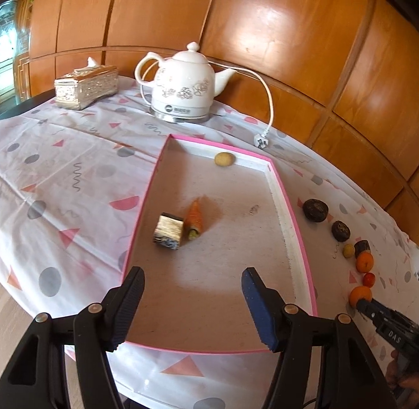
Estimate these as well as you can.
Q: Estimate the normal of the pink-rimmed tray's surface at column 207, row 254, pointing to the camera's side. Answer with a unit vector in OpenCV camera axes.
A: x=0.27, y=-0.66, z=-0.70
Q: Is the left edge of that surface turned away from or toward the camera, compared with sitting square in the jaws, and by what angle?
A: toward the camera by 11 deg
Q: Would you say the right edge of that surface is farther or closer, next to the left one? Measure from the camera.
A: farther
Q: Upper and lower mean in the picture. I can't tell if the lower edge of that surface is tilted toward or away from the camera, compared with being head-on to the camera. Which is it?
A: toward the camera
